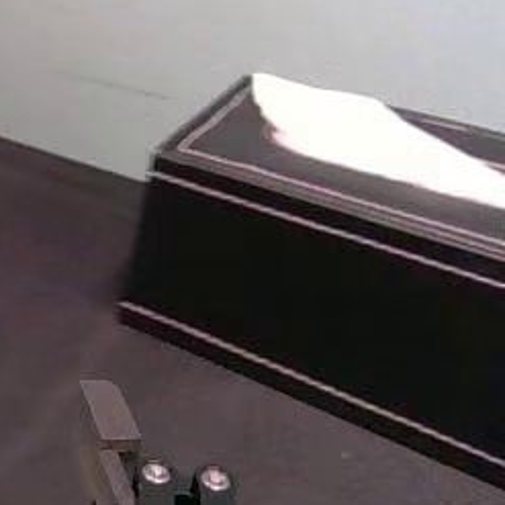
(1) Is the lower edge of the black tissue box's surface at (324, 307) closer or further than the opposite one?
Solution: Further
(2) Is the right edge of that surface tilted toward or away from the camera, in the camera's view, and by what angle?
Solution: 17° toward
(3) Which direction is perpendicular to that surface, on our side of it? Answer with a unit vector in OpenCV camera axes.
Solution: (-0.31, 0.44, -0.84)
